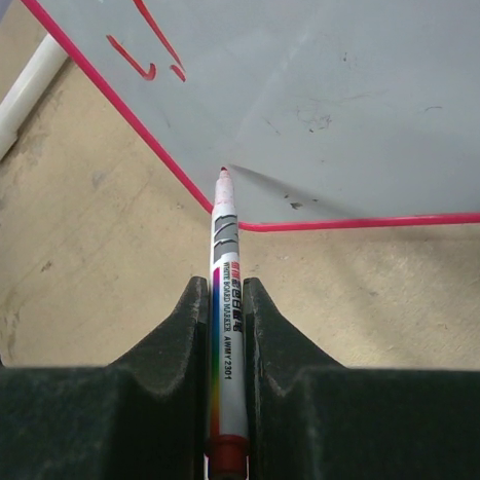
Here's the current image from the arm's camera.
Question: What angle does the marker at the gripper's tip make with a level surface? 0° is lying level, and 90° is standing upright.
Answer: 31°

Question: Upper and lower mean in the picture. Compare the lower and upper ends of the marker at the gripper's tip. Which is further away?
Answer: The upper end

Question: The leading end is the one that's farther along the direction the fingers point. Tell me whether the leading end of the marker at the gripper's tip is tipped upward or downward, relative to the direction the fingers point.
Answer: Downward

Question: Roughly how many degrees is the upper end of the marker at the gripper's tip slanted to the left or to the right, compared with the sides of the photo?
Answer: 1° to the left

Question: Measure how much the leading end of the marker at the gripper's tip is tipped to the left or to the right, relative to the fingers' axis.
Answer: 1° to the left

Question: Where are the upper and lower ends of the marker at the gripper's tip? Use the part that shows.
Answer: (223, 168) and (230, 479)

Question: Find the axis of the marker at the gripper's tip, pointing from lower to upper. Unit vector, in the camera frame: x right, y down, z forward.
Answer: [-0.04, -0.57, 0.82]

